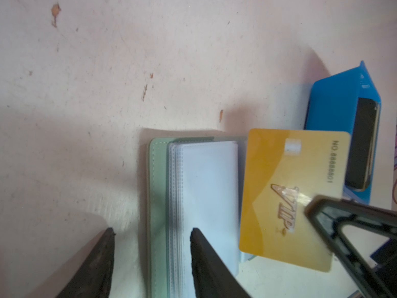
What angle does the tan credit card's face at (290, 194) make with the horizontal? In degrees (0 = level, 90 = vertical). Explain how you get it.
Normal (right, down, forward): (-0.15, 0.06, -0.99)
Up: (0.68, 0.05, -0.73)
Result: 51 degrees
